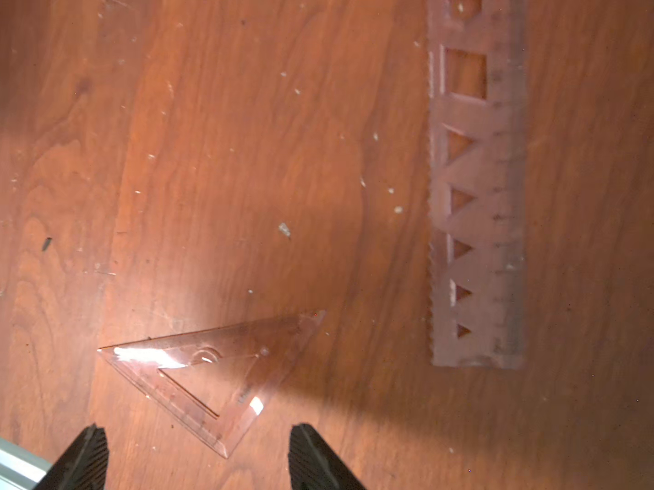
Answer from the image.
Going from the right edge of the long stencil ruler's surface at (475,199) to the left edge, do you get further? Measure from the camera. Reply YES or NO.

NO

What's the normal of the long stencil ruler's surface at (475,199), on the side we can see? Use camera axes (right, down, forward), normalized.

(0.14, -0.01, -0.99)

